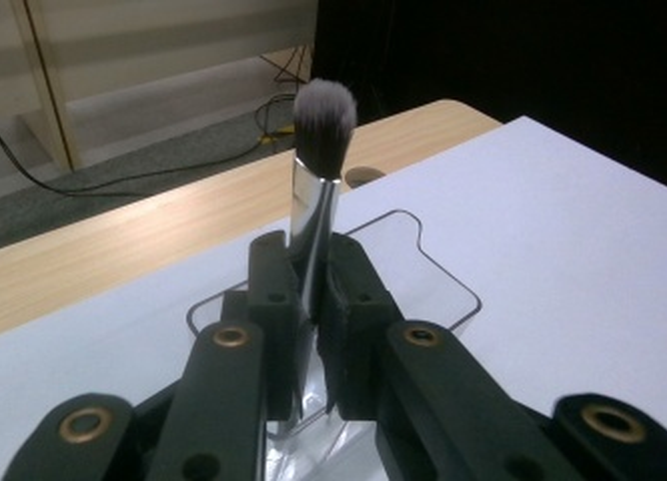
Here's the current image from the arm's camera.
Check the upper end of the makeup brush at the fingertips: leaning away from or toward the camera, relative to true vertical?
away
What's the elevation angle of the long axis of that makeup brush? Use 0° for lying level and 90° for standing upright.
71 degrees
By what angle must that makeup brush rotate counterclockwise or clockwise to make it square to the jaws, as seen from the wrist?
turn it 4 degrees counterclockwise
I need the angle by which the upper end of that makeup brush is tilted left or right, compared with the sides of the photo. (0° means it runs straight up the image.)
7 degrees right
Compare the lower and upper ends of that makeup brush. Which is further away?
lower
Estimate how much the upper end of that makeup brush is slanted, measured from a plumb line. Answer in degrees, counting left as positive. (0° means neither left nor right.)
6
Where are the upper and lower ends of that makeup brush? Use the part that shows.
column 329, row 81 and column 301, row 314
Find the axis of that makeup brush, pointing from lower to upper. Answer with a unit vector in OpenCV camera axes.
[0.13, -0.90, -0.41]
